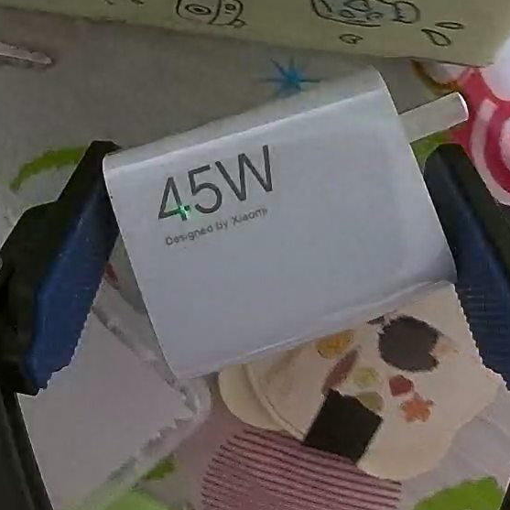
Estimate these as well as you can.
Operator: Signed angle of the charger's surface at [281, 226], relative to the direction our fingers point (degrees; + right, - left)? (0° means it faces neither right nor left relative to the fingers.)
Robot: 0
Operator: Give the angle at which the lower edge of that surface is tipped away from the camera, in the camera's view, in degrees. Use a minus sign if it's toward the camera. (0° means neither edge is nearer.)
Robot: 4
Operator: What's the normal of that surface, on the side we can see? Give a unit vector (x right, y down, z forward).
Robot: (-0.04, 0.12, -0.99)
